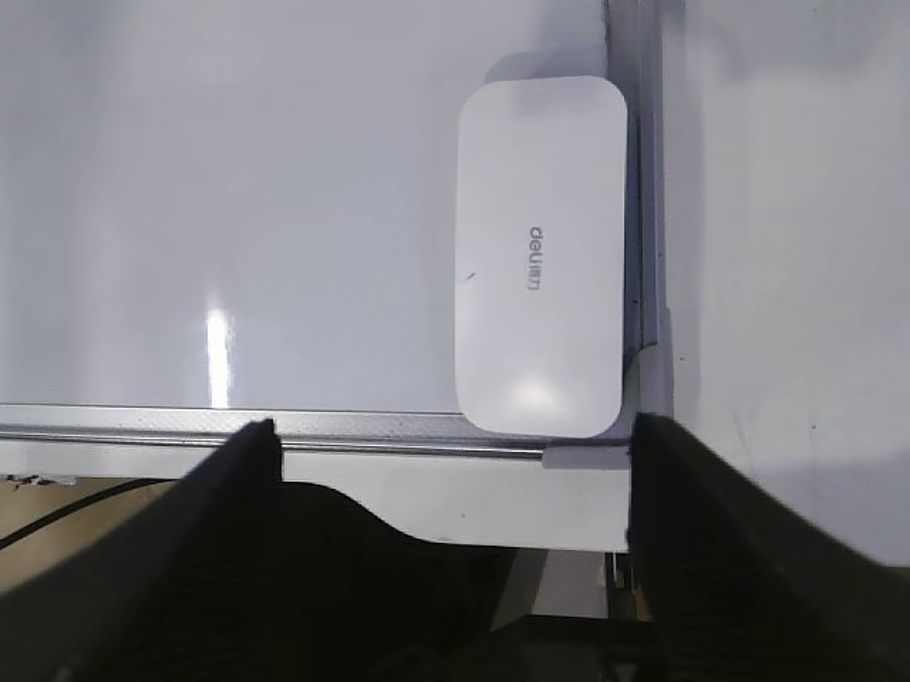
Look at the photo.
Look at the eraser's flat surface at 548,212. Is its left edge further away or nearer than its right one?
Further away.
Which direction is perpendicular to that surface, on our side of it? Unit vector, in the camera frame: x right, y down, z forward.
[-0.29, -0.01, -0.96]
